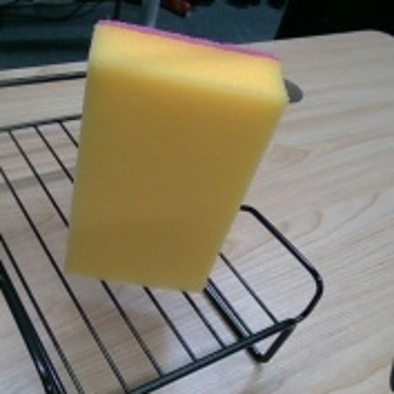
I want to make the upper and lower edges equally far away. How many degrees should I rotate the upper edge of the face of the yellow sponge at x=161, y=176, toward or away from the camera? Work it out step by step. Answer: Normal (right, down, forward): x=0.09, y=0.63, z=-0.77
Result: turn it 37° away from the camera
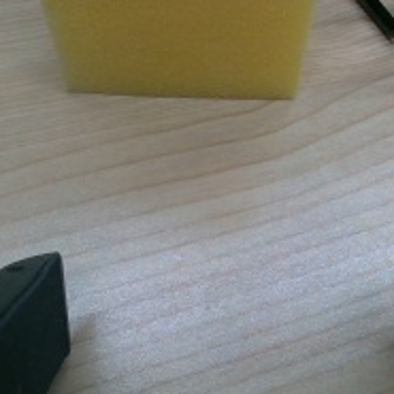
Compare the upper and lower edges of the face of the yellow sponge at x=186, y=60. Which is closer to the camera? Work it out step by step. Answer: Normal (right, down, forward): x=-0.04, y=0.80, z=-0.59
Result: the upper edge
